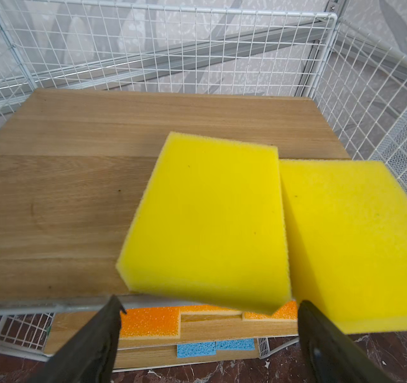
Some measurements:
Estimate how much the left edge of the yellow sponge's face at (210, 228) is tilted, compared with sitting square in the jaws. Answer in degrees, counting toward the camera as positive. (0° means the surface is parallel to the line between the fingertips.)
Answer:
2
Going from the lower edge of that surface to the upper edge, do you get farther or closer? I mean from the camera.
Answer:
farther
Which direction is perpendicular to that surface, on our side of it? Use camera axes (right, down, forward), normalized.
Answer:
x=0.02, y=-0.65, z=-0.76
